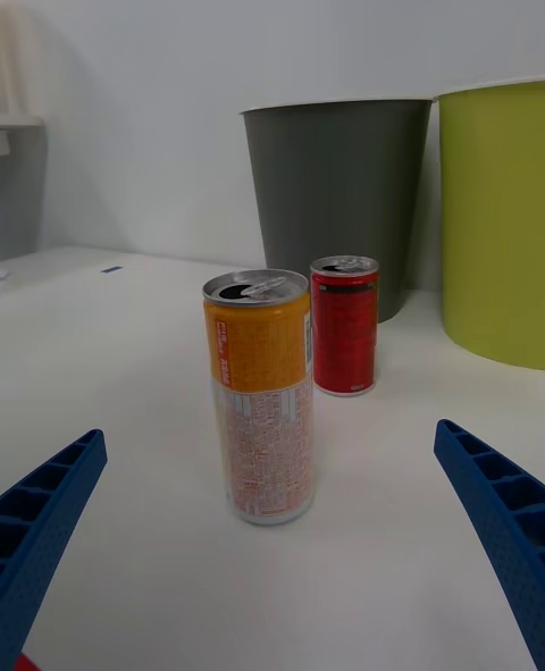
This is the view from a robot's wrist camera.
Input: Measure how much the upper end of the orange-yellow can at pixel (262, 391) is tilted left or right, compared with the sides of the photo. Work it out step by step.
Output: Ends: upper (251, 270); lower (275, 523)
Result: 5 deg left
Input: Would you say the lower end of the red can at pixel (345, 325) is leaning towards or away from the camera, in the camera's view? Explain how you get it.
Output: Ends: lower (345, 395); upper (345, 255)
Axis, upper to lower (right, down, forward): [0.06, 0.91, 0.42]
Result: away from the camera
